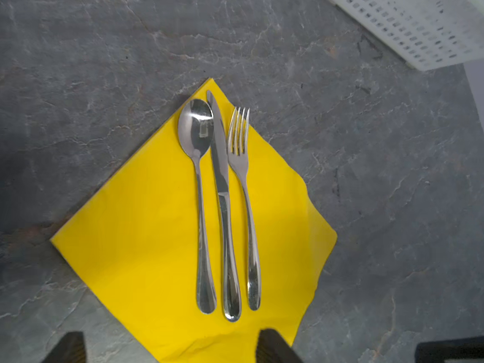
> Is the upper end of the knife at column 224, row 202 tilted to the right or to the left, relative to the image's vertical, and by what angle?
5° left.
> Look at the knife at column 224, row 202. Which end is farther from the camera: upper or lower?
Upper.
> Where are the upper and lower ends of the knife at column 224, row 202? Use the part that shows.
column 214, row 89 and column 233, row 321
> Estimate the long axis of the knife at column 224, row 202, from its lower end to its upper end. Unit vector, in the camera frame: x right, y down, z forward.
(-0.10, -0.98, 0.19)
